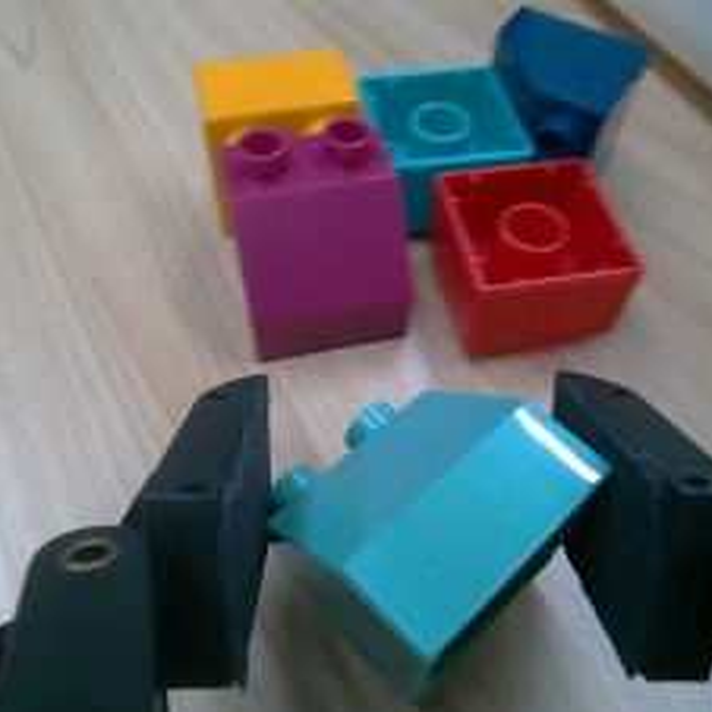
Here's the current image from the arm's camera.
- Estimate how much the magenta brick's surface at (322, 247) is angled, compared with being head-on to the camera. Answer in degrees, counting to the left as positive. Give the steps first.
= Normal (right, down, forward): [0.18, 0.18, -0.97]
Result: -7
